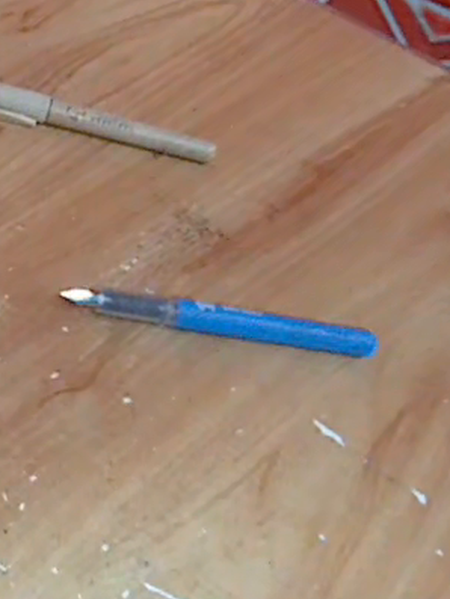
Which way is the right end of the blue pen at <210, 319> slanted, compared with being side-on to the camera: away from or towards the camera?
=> Away
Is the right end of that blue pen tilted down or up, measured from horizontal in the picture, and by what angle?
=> 9 degrees down
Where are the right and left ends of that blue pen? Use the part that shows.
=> <377, 346> and <61, 295>
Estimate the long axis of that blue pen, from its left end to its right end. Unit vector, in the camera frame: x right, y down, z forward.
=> (0.93, 0.14, 0.34)
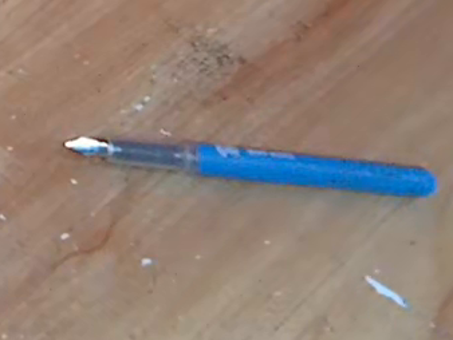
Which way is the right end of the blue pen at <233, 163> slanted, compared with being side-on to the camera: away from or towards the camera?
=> Away
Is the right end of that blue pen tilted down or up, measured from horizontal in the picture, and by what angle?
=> 6 degrees down
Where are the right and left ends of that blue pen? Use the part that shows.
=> <436, 183> and <65, 146>
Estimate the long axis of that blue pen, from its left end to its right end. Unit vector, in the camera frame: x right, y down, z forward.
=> (0.96, 0.04, 0.27)
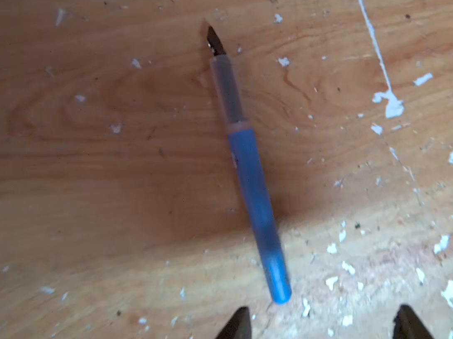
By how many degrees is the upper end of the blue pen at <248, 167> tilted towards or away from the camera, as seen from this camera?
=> 7 degrees towards
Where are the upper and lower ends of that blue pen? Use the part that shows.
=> <210, 26> and <284, 302>
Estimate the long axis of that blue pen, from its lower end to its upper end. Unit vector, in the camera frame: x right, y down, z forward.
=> (-0.28, -0.96, -0.08)
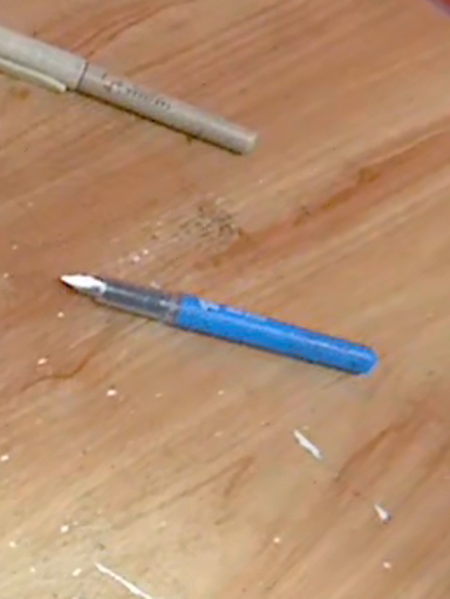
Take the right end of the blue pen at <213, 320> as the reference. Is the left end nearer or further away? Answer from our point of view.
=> Nearer
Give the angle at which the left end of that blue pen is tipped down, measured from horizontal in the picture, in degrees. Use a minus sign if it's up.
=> -15
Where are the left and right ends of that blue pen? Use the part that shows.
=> <62, 280> and <377, 364>
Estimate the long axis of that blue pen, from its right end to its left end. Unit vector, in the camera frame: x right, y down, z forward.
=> (-0.91, -0.27, -0.31)
